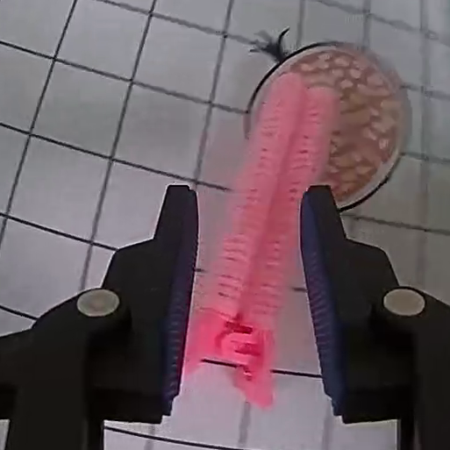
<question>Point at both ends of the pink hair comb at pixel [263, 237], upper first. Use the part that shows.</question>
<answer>[310, 78] and [212, 393]</answer>
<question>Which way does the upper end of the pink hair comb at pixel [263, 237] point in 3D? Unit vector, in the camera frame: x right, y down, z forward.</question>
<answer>[0.31, -0.91, 0.28]</answer>
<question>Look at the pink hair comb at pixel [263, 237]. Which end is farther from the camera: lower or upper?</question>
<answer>the upper end</answer>
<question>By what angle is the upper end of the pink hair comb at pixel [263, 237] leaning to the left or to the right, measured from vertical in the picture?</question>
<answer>to the right by 17°</answer>
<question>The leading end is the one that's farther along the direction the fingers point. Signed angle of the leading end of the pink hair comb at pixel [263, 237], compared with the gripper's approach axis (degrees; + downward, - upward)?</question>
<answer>-40</answer>
